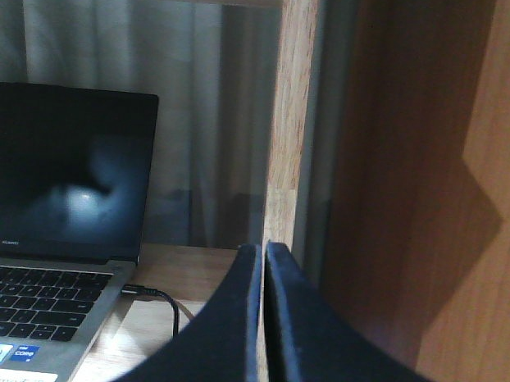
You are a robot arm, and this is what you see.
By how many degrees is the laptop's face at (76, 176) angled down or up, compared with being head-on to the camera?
13° up
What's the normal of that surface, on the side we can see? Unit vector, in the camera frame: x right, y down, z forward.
(0.00, -0.17, -0.99)
